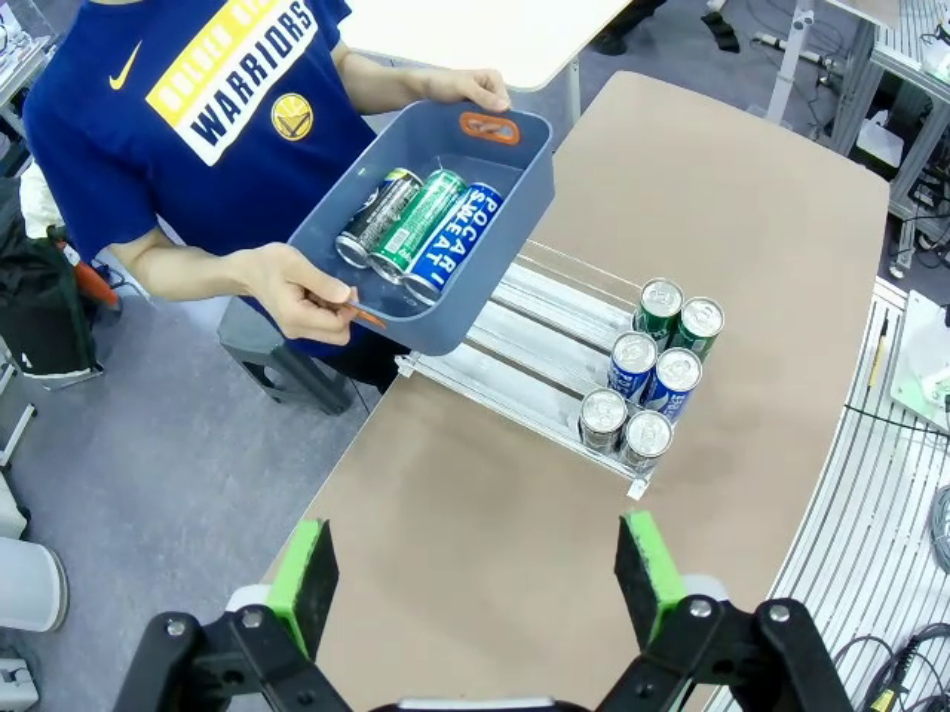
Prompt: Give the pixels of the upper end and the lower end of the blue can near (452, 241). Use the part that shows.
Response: (491, 187) and (413, 296)

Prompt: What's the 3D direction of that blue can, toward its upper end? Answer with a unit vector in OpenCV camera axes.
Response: (0.51, -0.82, 0.25)

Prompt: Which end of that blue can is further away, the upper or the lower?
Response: The upper end.

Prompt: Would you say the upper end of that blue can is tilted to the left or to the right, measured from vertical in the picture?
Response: To the right.

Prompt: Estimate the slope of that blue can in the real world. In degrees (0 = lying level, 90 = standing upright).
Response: 1 degree.

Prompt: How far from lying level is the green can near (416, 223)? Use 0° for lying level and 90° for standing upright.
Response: 2 degrees.

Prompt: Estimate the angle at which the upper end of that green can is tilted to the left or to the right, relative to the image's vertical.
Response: To the right by 38 degrees.

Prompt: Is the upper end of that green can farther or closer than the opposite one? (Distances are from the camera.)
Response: Farther.

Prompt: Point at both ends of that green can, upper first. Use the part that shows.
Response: (455, 173) and (378, 273)

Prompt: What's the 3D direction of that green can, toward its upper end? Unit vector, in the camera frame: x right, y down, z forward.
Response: (0.54, -0.82, 0.20)

